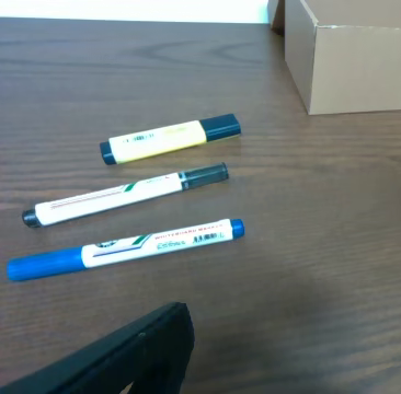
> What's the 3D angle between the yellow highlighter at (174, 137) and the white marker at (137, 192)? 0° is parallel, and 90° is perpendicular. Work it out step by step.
Ends: right (239, 122); left (101, 155)
Axis, left to right (right, down, forward): x=0.94, y=-0.32, z=0.08
Other ends: right (226, 170); left (22, 219)
Other axis, left to right: x=0.96, y=-0.28, z=0.07
Result: 3°
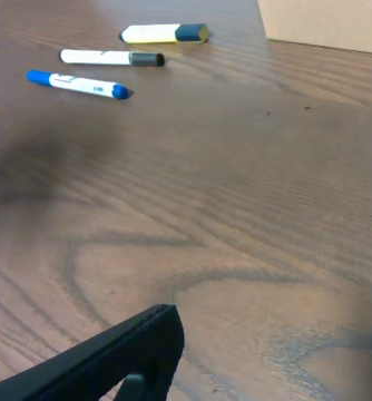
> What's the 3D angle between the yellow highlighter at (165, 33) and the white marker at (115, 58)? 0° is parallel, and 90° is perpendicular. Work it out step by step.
Ends: left (119, 35); right (208, 32)
Axis, right to left (right, down, forward): x=-0.81, y=-0.07, z=0.58
Other ends: right (163, 59); left (59, 56)
Other axis, left to right: x=0.82, y=0.10, z=-0.56
Result: 2°
